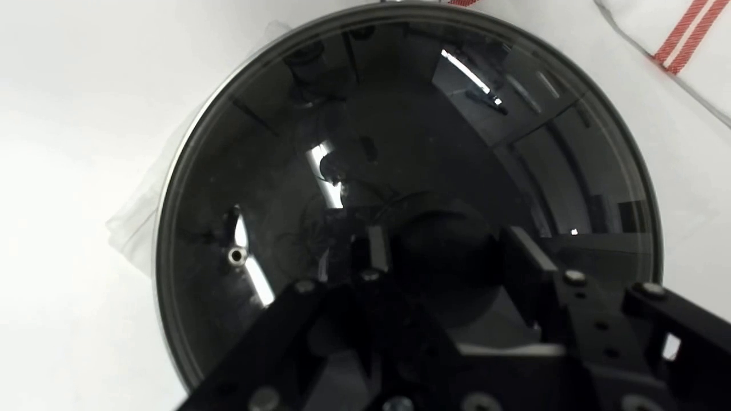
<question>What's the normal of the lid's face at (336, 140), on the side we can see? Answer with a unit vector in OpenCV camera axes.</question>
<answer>x=0.06, y=-0.06, z=-1.00</answer>
